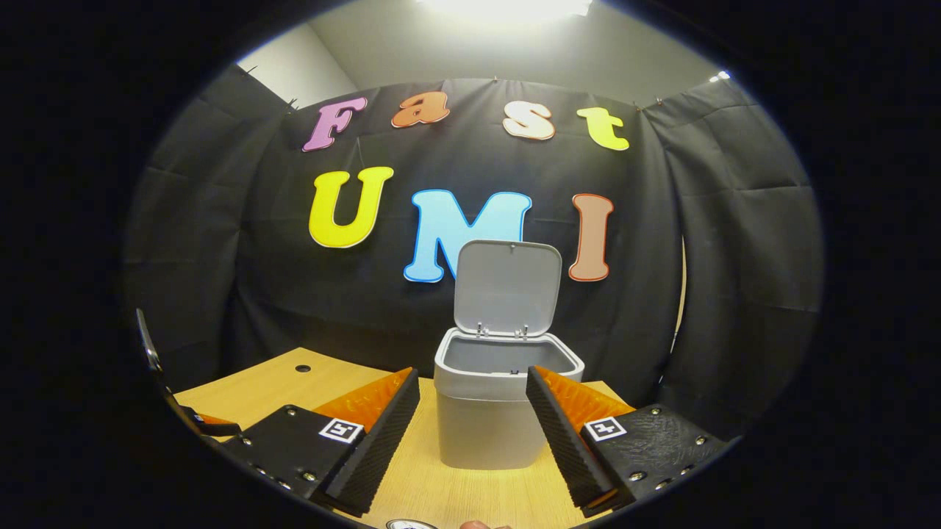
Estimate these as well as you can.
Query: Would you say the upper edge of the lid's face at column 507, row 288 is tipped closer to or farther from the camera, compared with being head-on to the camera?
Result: closer
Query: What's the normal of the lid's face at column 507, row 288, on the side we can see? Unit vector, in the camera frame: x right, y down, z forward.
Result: x=-0.04, y=0.15, z=-0.99
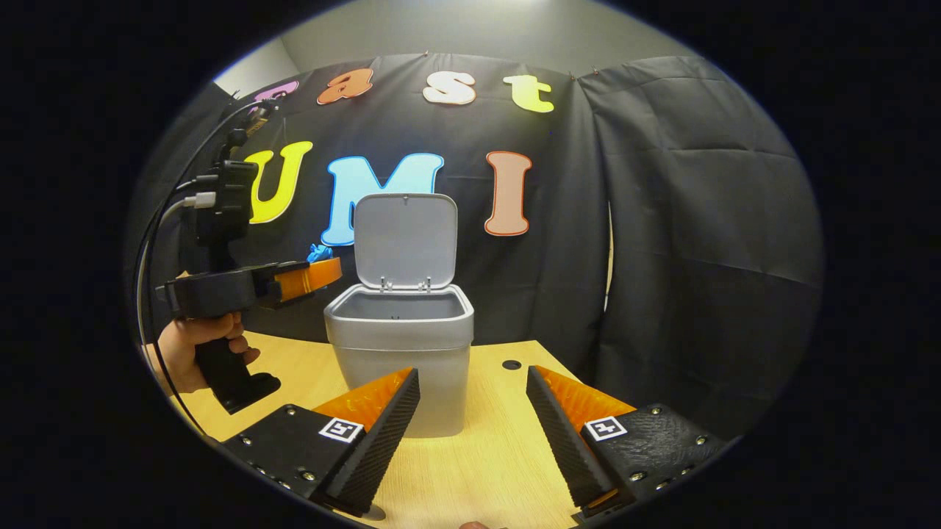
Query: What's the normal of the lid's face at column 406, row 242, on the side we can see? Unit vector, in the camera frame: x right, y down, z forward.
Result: x=0.21, y=0.26, z=-0.94
